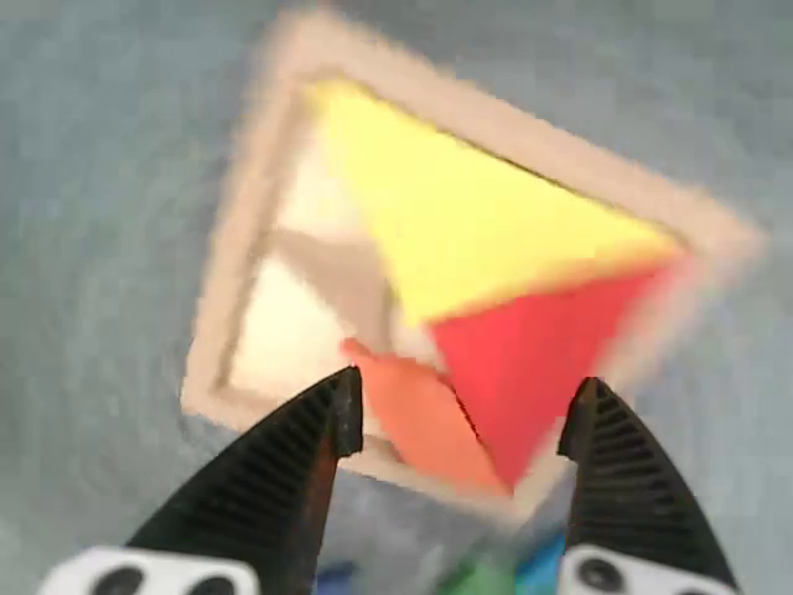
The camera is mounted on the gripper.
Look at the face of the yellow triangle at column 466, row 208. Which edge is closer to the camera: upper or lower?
The upper edge.

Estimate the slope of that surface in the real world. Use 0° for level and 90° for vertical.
4°.

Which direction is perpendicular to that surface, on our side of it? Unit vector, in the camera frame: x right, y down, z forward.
[-0.18, 0.41, -0.89]

